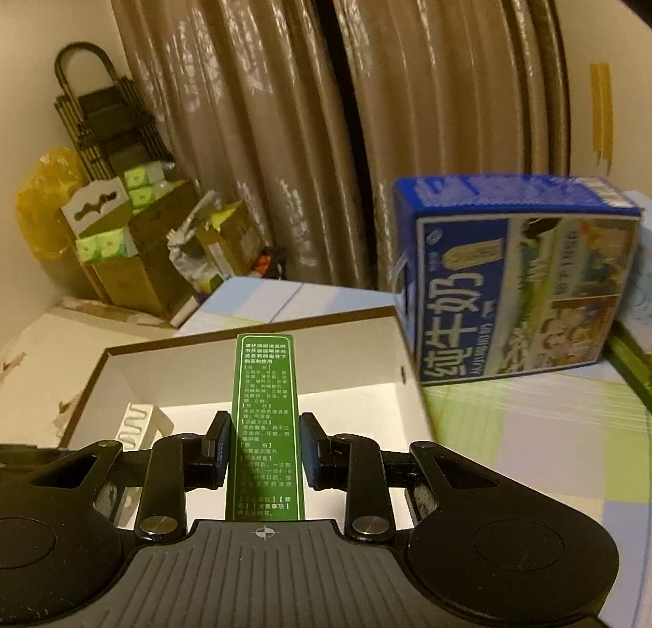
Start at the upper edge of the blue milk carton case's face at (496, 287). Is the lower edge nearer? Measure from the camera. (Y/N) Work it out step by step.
Normal (right, down, forward): [-0.02, 0.62, -0.78]
Result: N

